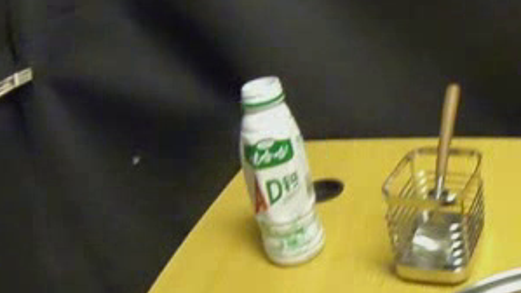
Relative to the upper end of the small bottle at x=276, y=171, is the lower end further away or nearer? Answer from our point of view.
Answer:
Further away.
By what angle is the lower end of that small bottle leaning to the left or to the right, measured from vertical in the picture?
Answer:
11° right.
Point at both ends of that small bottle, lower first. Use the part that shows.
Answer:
x=298, y=263 and x=262, y=77
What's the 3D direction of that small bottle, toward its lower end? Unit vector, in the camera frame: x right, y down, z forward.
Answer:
(0.19, 0.97, 0.17)
